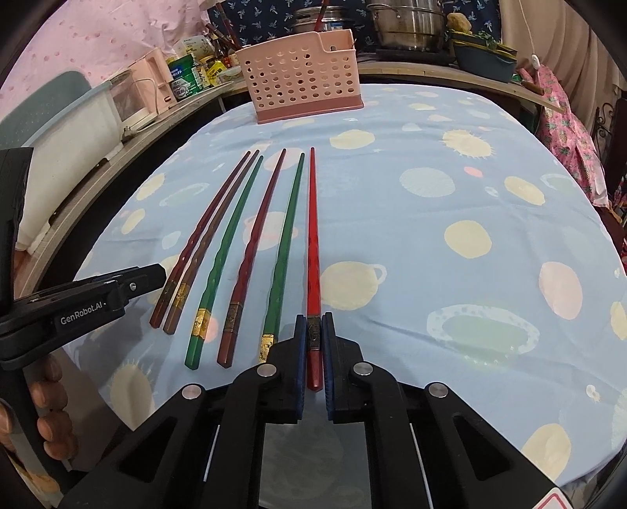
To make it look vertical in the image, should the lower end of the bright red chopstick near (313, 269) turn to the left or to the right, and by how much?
turn it left by 1°
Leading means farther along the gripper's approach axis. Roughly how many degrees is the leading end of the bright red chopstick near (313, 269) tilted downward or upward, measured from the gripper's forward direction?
up by 36°
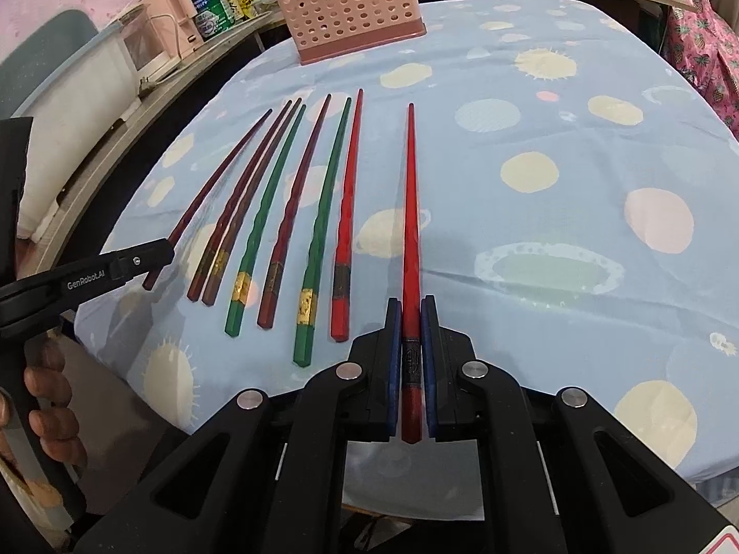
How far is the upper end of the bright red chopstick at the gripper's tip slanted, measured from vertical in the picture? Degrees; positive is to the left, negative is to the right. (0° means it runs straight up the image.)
0
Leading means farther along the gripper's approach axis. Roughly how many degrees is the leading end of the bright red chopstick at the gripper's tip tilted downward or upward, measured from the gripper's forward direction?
up by 26°
